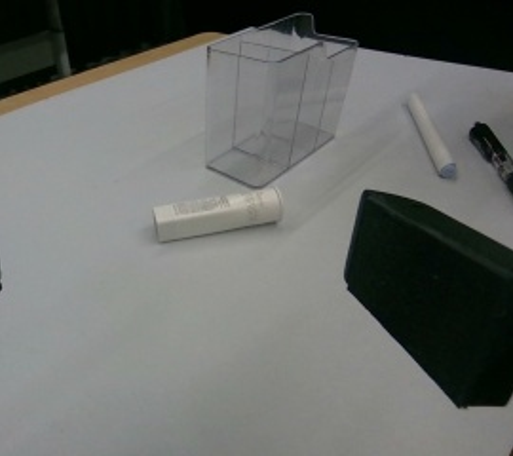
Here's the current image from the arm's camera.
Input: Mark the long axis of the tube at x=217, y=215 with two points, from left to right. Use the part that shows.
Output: x=155, y=226 and x=283, y=203
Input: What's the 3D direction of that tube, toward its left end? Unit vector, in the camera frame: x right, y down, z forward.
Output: x=-0.94, y=0.18, z=-0.28
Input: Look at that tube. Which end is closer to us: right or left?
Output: The left end
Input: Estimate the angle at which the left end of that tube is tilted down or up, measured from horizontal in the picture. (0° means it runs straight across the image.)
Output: Down by 10 degrees
